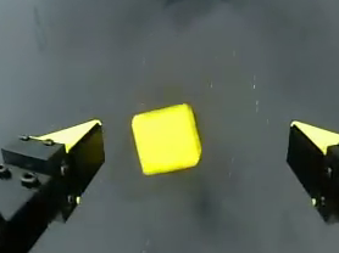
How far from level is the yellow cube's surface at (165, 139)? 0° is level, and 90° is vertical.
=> 7°
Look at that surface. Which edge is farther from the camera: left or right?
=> the left edge
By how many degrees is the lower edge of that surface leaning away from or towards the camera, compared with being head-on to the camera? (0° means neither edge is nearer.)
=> towards the camera by 1°
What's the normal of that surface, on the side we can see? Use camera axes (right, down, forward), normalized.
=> [-0.14, -0.06, -0.99]
